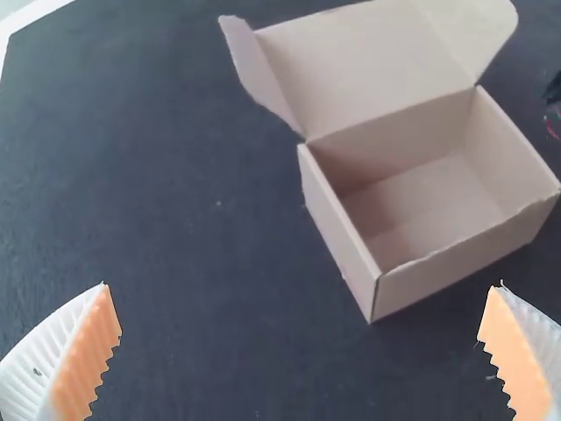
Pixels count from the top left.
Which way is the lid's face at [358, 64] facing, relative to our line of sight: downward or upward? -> Up.
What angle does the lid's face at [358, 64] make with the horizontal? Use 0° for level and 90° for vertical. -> 13 degrees.
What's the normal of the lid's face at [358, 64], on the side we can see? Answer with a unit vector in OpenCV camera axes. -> x=-0.02, y=-0.37, z=-0.93
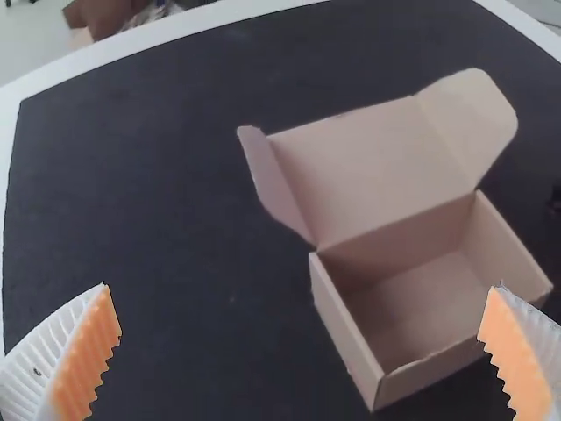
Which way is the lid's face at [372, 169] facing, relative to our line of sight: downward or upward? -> Up.
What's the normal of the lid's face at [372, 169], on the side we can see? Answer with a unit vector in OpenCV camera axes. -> x=-0.01, y=-0.49, z=-0.87
